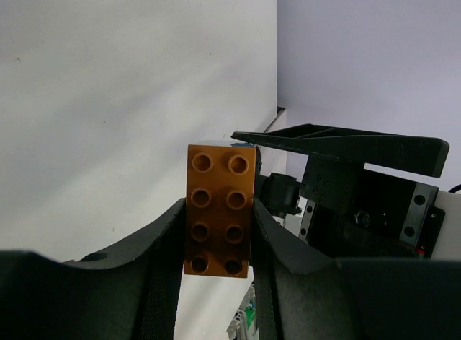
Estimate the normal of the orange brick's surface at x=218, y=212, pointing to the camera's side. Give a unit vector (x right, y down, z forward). (0.00, 0.11, -0.99)
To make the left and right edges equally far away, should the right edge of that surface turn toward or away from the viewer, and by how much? turn it away from the viewer by 2°
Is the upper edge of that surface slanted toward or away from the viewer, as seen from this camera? toward
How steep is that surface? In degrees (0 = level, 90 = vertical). 63°
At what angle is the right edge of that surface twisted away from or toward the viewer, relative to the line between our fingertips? 0°
